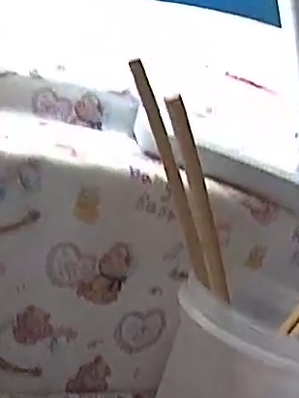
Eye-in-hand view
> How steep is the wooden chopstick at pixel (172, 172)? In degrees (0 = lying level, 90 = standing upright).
56°.
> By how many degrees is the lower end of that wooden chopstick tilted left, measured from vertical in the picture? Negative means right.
-17
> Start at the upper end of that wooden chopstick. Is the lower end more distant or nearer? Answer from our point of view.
More distant.
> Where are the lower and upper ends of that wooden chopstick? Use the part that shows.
(204, 289) and (133, 58)
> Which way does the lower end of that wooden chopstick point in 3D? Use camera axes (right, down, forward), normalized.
x=0.28, y=0.93, z=0.25
